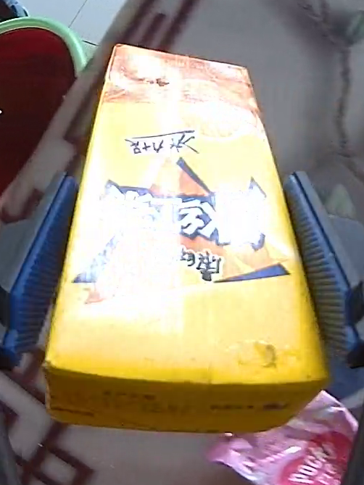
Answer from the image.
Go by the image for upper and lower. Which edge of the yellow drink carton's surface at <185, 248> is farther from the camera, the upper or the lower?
Upper.
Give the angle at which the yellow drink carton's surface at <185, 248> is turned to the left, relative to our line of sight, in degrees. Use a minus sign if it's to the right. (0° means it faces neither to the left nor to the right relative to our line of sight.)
-11
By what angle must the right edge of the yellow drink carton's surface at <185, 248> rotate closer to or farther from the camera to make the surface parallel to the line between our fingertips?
Turn it 8 degrees closer to the camera.
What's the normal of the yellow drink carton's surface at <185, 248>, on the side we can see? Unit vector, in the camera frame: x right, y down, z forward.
x=0.14, y=-0.62, z=-0.77
